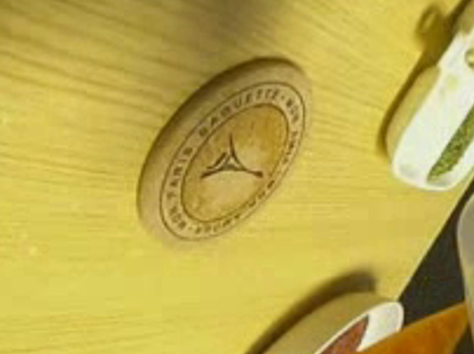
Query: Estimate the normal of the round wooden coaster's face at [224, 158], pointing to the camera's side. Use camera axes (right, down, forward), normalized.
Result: (0.72, 0.44, -0.54)
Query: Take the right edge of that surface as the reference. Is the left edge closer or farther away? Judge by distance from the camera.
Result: Closer.
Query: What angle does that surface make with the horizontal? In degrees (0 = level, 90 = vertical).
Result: 1°.
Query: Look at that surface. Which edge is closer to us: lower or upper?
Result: The upper edge.
